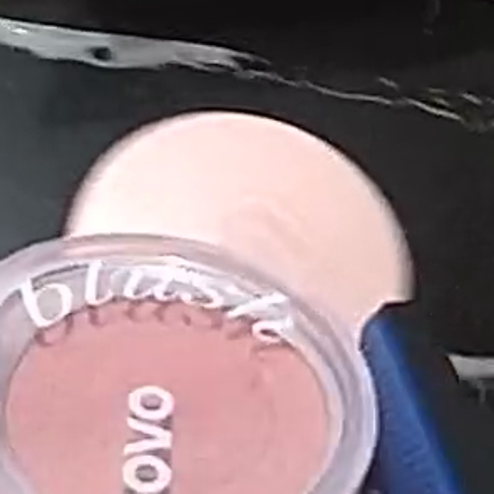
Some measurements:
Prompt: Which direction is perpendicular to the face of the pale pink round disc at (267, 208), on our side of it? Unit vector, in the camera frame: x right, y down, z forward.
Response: x=0.25, y=-0.47, z=-0.85

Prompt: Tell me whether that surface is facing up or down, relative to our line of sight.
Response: up

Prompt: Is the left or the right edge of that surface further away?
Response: the right edge

